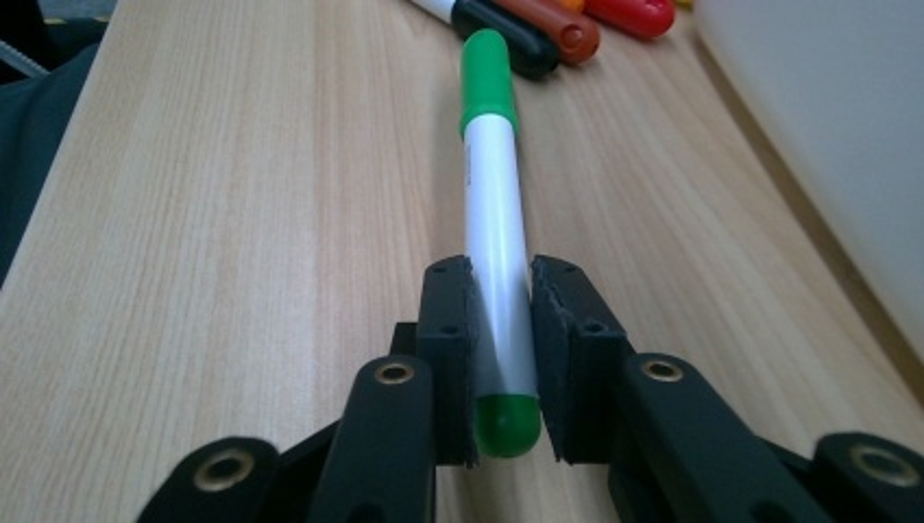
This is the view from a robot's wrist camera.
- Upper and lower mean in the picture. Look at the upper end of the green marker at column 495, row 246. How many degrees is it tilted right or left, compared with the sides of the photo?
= Left by 4°
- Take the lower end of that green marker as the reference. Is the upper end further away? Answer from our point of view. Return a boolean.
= True
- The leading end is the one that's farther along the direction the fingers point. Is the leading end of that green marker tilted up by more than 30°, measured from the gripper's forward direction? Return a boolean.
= True
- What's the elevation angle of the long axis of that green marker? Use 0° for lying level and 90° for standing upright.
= 0°
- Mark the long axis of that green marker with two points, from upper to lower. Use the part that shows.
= column 480, row 31 and column 510, row 456
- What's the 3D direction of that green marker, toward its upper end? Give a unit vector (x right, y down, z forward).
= [-0.02, -0.85, 0.53]
